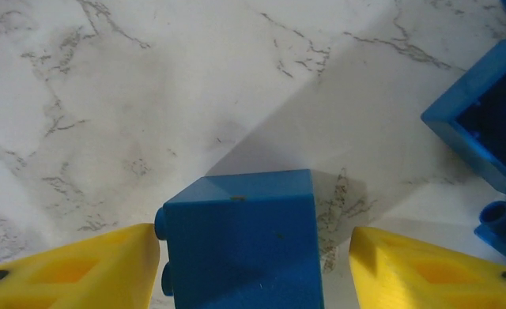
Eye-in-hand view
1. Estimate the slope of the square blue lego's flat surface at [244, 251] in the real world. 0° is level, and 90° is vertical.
2°
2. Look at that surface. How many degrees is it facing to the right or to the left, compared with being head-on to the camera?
left by 10°
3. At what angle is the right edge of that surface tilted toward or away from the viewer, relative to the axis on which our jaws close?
toward by 7°
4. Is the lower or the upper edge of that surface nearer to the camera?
upper
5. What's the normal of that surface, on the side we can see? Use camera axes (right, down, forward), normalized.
x=-0.13, y=0.13, z=-0.98
